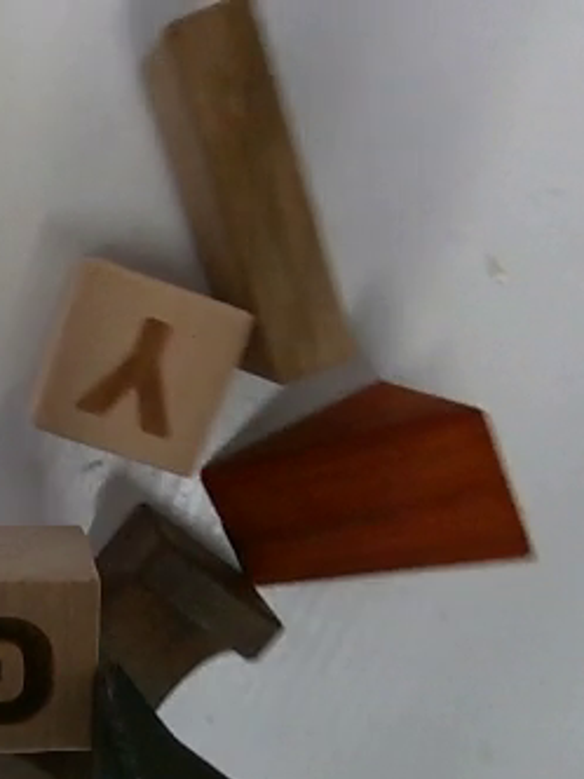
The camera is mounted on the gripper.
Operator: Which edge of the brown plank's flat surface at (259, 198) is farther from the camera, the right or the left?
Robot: right
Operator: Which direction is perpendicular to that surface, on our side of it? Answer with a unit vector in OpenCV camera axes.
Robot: [0.24, 0.14, -0.96]
